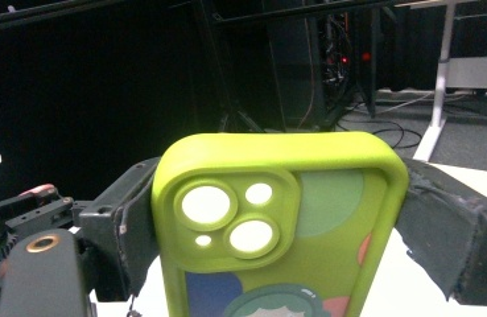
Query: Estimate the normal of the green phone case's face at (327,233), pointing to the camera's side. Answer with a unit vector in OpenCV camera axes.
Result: x=0.10, y=0.40, z=-0.91
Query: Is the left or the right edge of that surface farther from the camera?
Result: right
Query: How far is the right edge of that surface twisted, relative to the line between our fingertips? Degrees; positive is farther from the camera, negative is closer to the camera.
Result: 7
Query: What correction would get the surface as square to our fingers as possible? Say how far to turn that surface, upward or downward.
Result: turn it 6° up
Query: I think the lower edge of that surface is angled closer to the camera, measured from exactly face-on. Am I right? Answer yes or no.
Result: no
